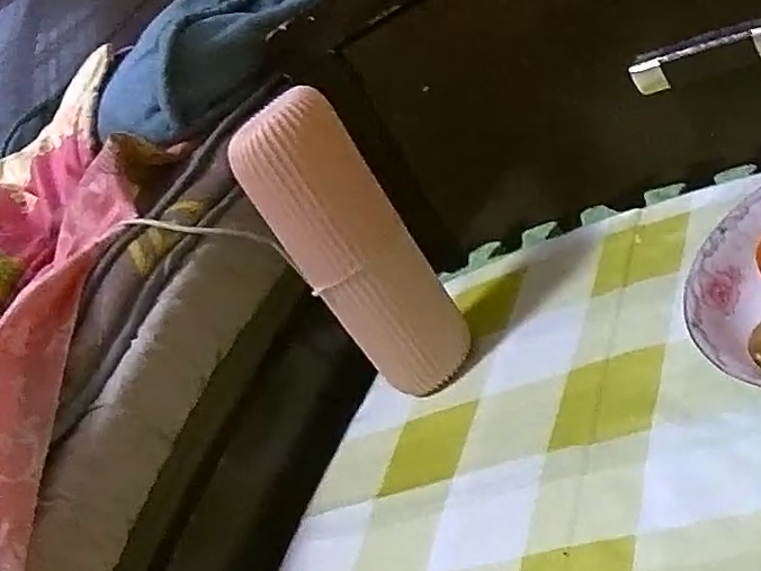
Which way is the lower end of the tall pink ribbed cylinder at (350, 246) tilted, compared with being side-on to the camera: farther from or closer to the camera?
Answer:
Farther.
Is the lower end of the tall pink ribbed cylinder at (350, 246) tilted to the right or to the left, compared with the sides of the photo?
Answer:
Right.
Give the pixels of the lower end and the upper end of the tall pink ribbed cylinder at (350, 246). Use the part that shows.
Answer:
(444, 384) and (264, 107)
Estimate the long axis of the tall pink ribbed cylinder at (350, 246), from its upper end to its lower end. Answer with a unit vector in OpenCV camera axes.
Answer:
(0.55, 0.75, 0.36)
